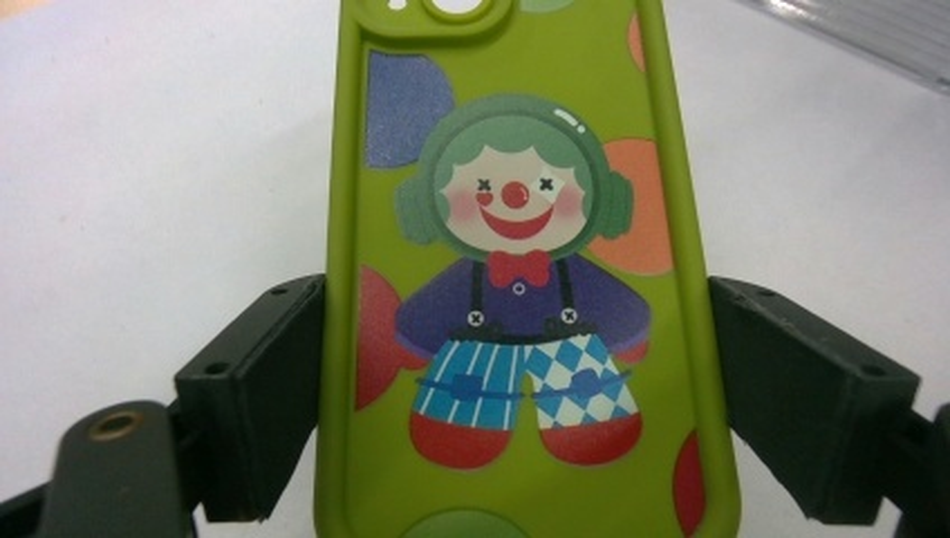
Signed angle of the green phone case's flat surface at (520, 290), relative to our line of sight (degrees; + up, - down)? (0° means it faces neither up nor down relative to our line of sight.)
9

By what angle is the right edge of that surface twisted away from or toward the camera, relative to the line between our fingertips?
1° toward

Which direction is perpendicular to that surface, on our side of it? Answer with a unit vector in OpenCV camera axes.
(-0.02, -0.20, -0.98)

